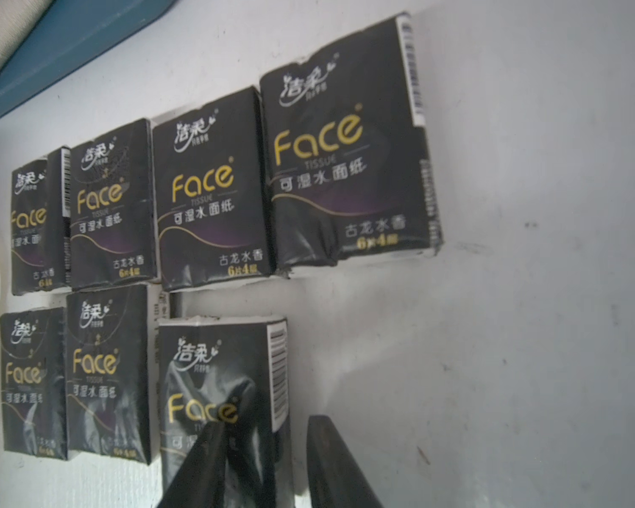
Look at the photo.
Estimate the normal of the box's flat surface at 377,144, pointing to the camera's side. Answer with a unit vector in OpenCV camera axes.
x=-0.18, y=-0.08, z=-0.98

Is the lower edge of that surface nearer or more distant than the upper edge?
Nearer

